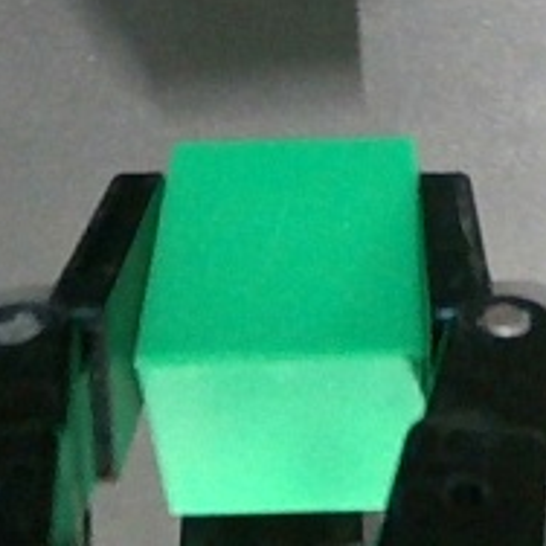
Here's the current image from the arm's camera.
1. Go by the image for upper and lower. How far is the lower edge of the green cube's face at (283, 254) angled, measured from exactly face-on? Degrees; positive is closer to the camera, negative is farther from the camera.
38
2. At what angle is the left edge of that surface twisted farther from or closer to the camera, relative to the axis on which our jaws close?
closer to the camera by 1 deg
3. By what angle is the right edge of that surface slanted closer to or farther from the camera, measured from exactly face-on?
closer to the camera by 4 deg
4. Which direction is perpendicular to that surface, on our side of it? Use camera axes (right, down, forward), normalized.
(-0.06, -0.61, -0.79)
